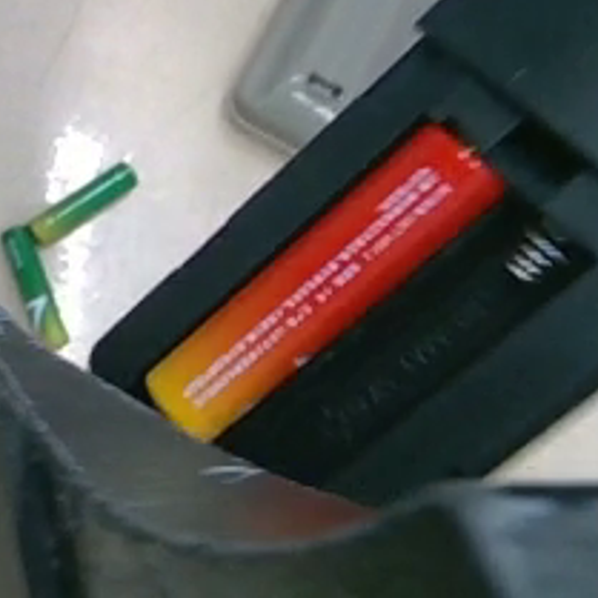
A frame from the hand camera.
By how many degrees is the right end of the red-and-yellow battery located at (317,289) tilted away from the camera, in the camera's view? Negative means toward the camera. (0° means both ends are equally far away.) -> -3
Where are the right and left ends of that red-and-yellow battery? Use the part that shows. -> (473,150) and (170,417)
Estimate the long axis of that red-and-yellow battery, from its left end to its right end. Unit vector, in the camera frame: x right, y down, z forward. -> [0.72, -0.69, -0.07]
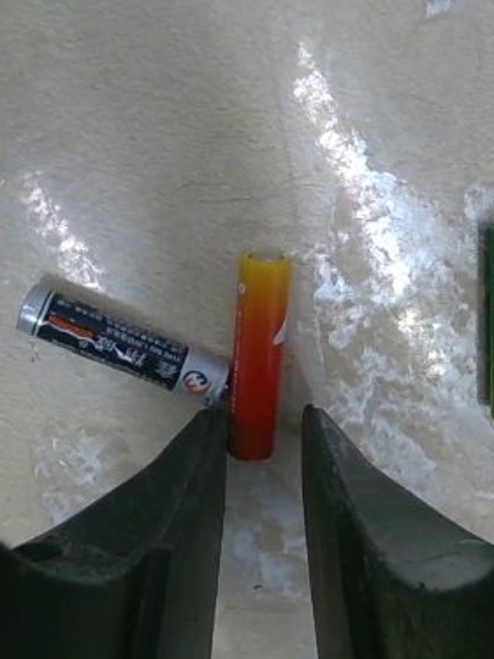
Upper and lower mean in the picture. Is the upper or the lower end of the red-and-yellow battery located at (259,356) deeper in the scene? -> Lower
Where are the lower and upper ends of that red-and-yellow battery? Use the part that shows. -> (251,460) and (266,253)
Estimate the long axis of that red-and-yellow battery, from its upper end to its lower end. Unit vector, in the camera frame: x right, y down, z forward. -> [-0.06, 0.95, 0.30]
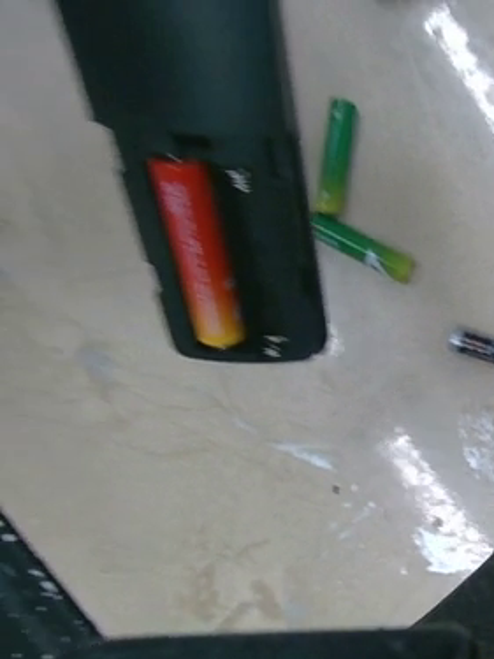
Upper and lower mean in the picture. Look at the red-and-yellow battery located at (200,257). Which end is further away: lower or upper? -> Lower
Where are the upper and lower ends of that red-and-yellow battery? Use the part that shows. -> (176,159) and (222,348)
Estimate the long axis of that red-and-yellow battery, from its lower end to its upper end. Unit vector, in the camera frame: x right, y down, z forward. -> [-0.15, -0.88, -0.44]
